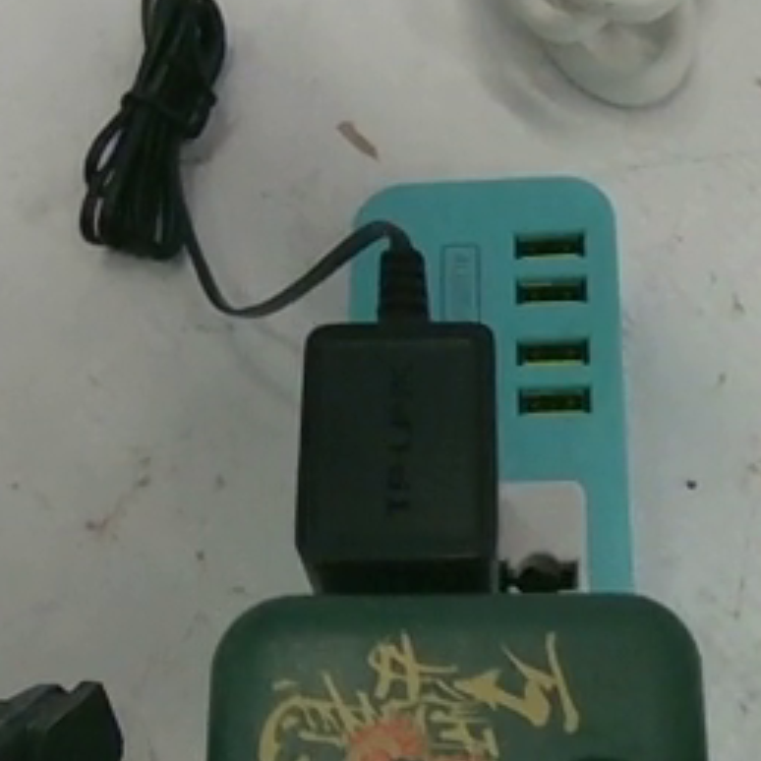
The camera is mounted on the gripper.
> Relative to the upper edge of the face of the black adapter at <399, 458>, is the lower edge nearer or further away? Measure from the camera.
Nearer.
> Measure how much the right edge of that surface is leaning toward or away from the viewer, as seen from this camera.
Toward by 4°.
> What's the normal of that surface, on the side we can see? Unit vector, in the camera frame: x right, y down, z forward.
(-0.08, -0.49, -0.87)
